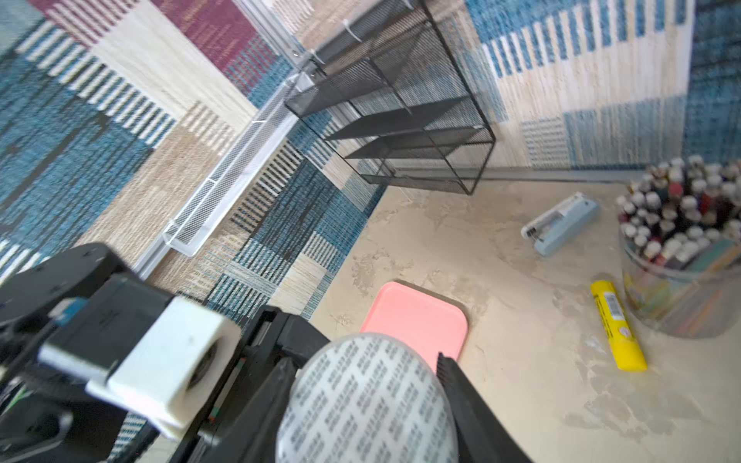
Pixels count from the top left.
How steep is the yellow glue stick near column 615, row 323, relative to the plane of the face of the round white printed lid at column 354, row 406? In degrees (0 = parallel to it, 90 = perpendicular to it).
3 degrees.
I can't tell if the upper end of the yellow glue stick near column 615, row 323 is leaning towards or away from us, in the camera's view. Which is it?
Away.
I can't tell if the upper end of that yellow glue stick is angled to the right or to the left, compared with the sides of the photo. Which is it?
Left.
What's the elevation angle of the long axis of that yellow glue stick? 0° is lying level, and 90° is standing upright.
3 degrees.
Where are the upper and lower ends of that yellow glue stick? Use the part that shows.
column 598, row 280 and column 634, row 371
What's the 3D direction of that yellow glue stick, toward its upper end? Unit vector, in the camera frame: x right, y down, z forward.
x=0.11, y=-0.82, z=0.56
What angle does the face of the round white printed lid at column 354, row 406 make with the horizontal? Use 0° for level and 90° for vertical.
37 degrees.
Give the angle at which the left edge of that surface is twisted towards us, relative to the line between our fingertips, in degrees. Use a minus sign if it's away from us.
-1
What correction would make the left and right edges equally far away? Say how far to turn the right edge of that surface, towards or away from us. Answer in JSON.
{"turn": "away", "degrees": 3}
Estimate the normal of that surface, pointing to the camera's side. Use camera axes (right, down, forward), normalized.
x=-0.01, y=-0.61, z=-0.79
